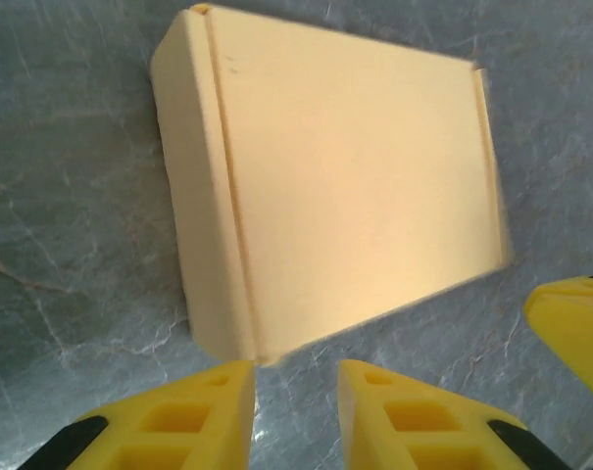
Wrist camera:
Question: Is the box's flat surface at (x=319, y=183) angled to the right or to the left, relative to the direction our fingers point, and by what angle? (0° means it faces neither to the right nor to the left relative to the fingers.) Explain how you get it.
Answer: Normal (right, down, forward): [0.58, -0.04, -0.81]
Fingers: [0.00, -0.43, 0.90]
Result: 40° right

